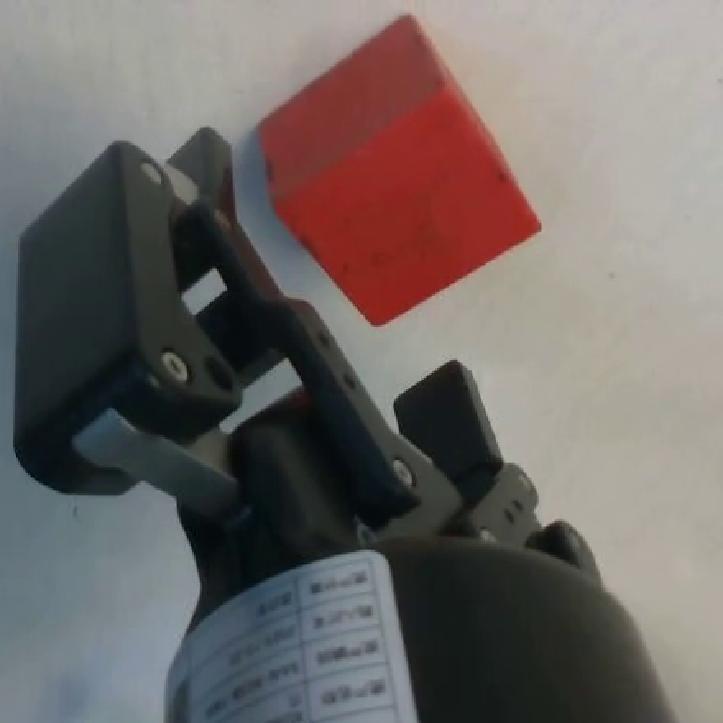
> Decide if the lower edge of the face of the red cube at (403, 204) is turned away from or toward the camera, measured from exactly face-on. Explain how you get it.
Normal (right, down, forward): [0.10, 0.63, -0.77]
Result: away from the camera
